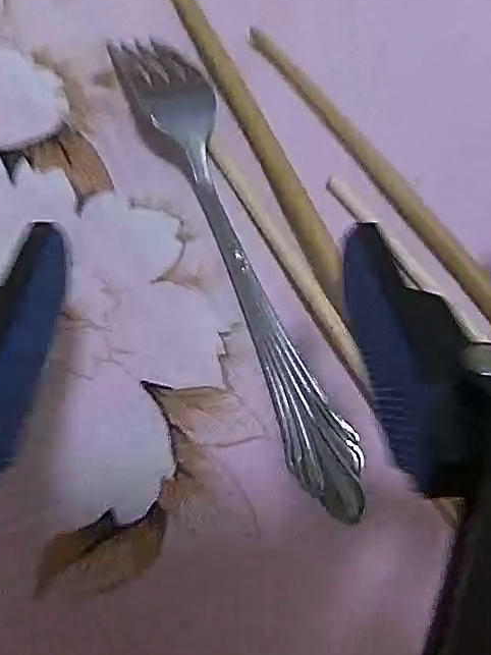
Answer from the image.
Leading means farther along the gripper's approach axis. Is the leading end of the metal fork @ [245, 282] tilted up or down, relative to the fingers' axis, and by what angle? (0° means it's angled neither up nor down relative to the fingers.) 32° up
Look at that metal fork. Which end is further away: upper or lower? the upper end
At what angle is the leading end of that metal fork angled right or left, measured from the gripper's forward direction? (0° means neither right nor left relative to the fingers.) 22° left
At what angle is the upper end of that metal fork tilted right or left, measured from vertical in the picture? 23° left
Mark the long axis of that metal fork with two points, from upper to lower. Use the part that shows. [142, 32] and [351, 525]
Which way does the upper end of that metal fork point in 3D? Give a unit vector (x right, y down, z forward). [-0.36, -0.89, 0.28]
